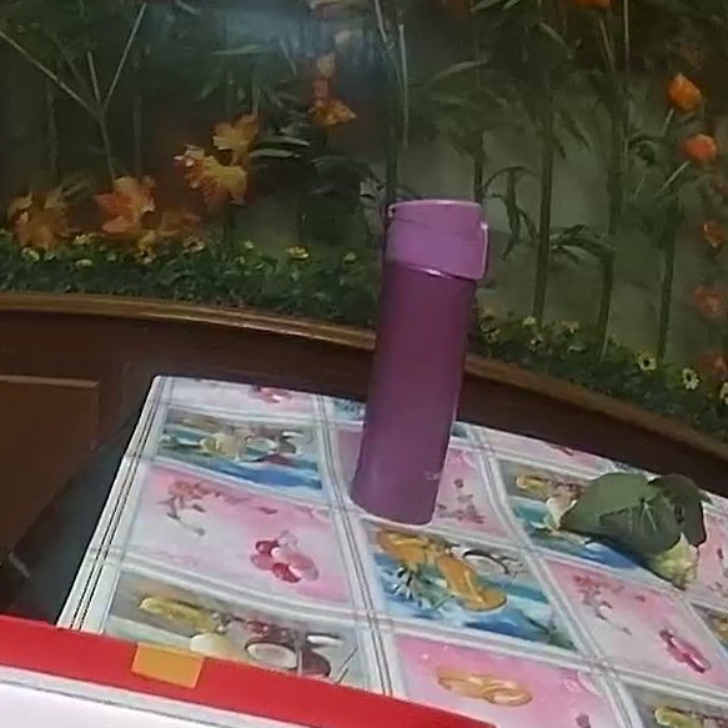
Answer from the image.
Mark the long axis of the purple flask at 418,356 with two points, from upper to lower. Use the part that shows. 437,192 and 386,520
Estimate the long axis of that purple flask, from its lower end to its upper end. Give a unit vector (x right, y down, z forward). [0.19, -0.97, -0.17]
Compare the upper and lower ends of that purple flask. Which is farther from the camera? the lower end
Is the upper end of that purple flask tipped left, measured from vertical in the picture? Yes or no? no
